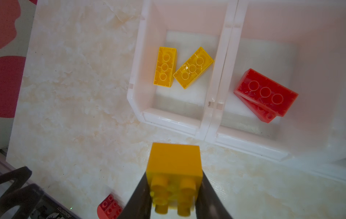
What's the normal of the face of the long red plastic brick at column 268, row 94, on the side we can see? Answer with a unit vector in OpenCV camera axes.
[-0.23, 0.05, -0.97]
